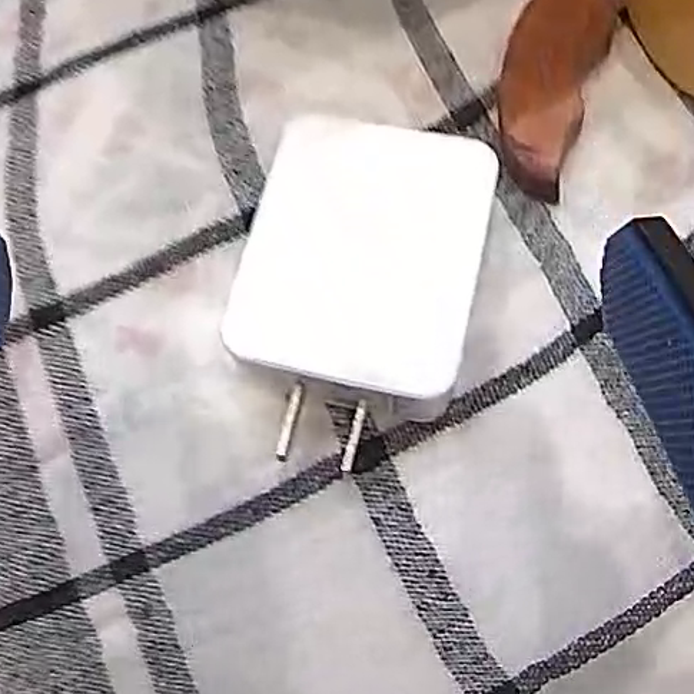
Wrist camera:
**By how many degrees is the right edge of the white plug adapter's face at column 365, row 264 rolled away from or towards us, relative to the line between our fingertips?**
6° towards

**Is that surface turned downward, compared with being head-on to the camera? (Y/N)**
N

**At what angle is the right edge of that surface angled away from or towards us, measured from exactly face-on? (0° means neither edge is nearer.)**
2° towards

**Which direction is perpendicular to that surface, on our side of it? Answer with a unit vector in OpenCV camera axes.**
x=-0.05, y=-0.27, z=-0.96

